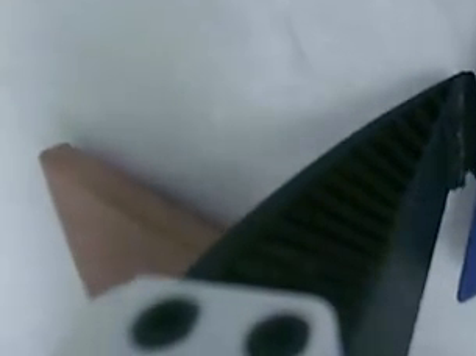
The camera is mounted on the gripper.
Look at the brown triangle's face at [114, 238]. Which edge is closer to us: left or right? Right
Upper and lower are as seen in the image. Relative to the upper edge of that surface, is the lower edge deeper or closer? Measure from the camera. Deeper
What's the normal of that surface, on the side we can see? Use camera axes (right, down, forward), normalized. (-0.46, 0.31, -0.83)
